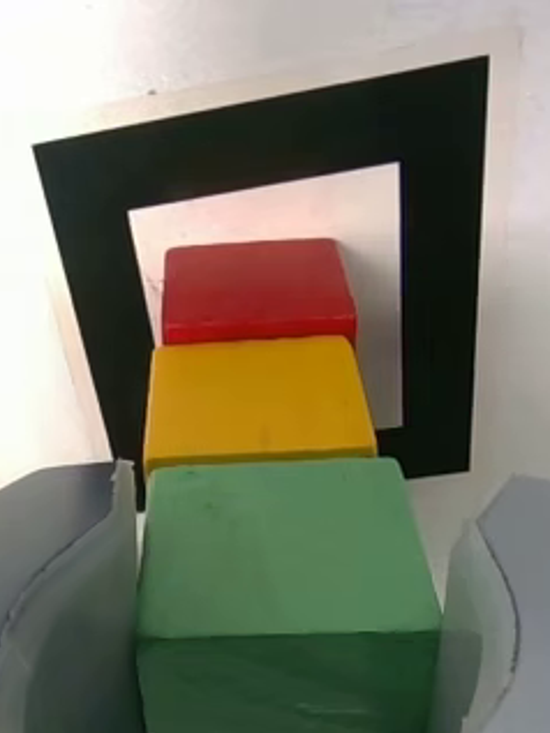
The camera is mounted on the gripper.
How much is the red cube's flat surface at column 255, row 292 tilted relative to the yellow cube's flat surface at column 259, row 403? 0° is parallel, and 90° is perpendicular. 5 deg
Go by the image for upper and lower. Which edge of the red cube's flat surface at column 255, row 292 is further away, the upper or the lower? upper
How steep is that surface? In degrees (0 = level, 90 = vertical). 89 deg
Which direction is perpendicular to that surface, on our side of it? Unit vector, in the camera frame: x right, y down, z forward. x=0.01, y=-0.86, z=-0.51
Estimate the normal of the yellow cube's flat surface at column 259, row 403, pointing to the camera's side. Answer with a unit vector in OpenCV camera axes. x=0.00, y=-0.90, z=-0.44
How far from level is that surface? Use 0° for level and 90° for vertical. 86 deg
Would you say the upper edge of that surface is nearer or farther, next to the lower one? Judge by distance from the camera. farther
